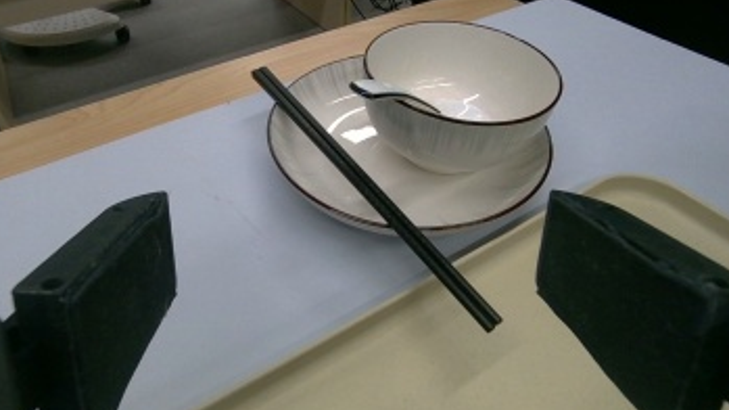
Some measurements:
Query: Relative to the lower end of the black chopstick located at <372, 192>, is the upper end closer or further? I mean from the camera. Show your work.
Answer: Ends: upper <256, 69>; lower <496, 325>
Axis, lower to upper (right, down, forward): (-0.57, -0.64, 0.52)
Result: further
